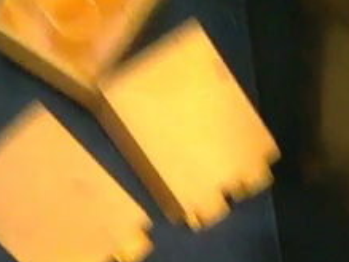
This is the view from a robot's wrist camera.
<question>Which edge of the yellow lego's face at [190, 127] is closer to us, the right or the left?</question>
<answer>the left edge</answer>
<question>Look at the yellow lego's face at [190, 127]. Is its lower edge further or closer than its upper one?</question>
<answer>closer</answer>
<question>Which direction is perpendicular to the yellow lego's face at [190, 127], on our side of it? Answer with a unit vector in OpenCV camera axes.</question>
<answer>(0.14, -0.21, -0.97)</answer>
